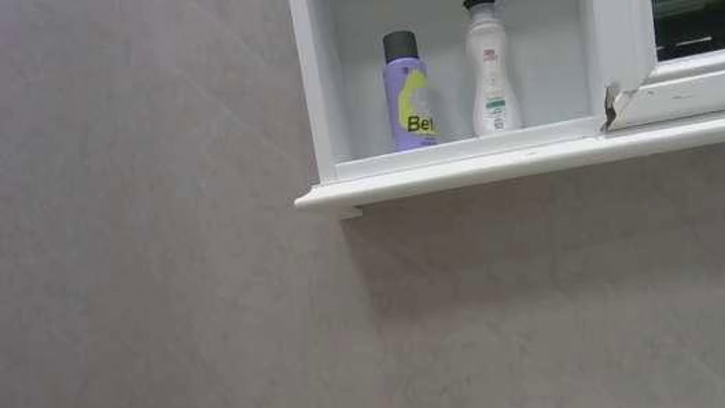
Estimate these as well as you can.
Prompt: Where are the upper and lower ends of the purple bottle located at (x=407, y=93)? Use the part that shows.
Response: (x=398, y=32) and (x=415, y=149)

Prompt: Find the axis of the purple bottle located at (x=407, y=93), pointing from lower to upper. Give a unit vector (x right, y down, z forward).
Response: (-0.13, -0.97, 0.20)

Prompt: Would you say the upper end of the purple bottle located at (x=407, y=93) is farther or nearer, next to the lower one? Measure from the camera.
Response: Farther.

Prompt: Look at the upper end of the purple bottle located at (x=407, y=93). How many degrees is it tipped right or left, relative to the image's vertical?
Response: 8° left.

